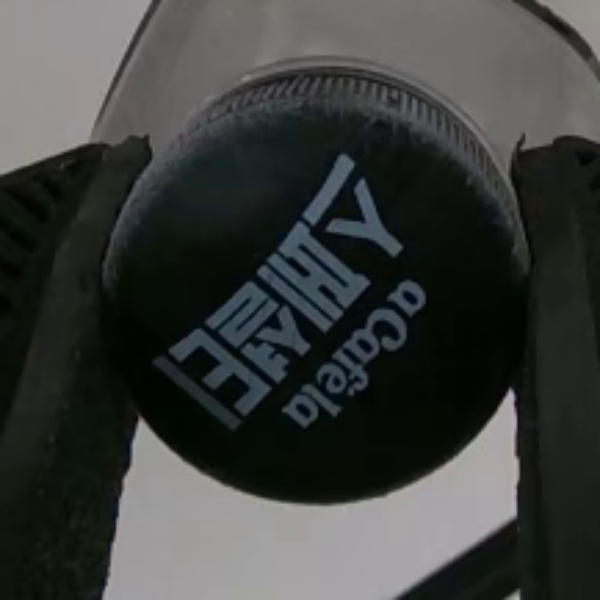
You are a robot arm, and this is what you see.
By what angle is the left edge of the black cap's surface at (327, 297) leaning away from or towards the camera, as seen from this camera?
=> 6 deg away from the camera
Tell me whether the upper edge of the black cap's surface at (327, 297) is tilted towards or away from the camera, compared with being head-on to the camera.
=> towards the camera
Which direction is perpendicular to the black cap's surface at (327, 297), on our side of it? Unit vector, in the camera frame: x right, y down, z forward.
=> (-0.11, 0.35, -0.93)
